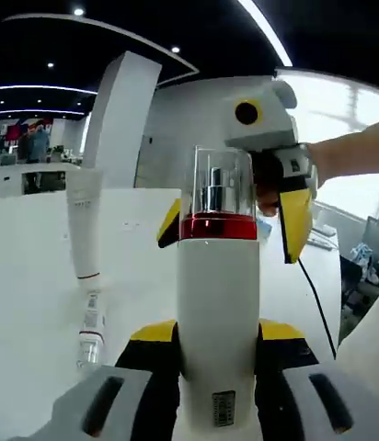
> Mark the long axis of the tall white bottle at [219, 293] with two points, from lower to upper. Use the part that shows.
[216, 434] and [219, 148]
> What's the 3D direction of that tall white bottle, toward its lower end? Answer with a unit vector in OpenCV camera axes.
[-0.03, 0.98, -0.19]
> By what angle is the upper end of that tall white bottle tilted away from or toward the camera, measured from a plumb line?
24° away
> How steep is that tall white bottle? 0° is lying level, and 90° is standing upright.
61°
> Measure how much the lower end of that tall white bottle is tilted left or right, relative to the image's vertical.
1° left
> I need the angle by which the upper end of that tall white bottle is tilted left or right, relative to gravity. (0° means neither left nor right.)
18° left
